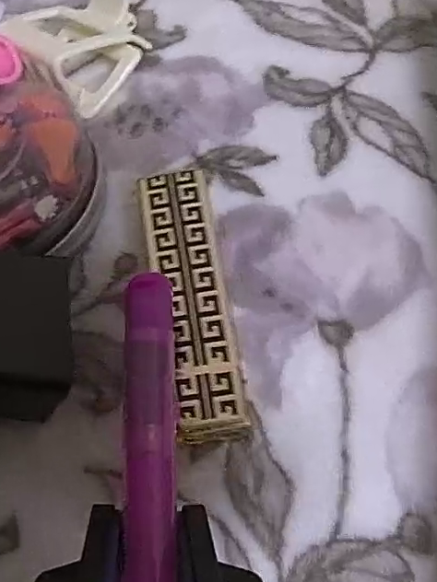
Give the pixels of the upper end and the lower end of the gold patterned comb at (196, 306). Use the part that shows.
(166, 173) and (224, 439)
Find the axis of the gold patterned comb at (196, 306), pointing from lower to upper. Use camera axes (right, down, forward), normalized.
(-0.21, -0.87, 0.44)
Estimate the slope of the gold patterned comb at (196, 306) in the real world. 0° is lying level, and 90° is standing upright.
1 degree
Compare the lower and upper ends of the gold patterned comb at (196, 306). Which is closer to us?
lower
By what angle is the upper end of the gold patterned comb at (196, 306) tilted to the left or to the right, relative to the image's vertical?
left by 12 degrees
